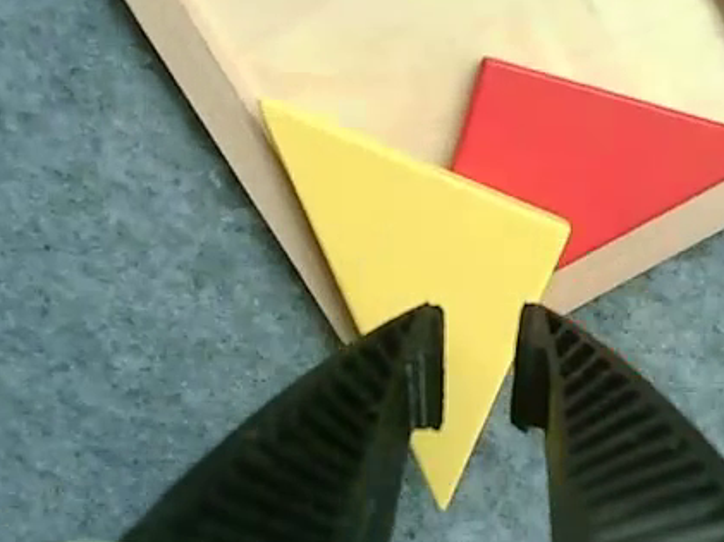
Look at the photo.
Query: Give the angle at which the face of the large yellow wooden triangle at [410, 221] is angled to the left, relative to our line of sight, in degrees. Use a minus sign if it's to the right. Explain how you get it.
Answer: Normal (right, down, forward): (-0.26, 0.26, -0.93)
Result: 12
